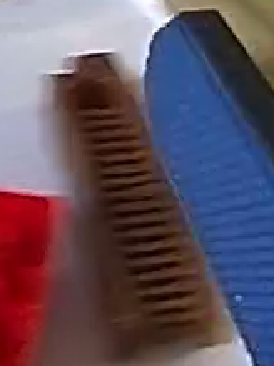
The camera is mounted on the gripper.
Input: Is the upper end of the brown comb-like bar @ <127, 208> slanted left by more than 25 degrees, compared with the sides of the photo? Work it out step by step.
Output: Ends: upper <82, 54>; lower <169, 362>
Result: Nope
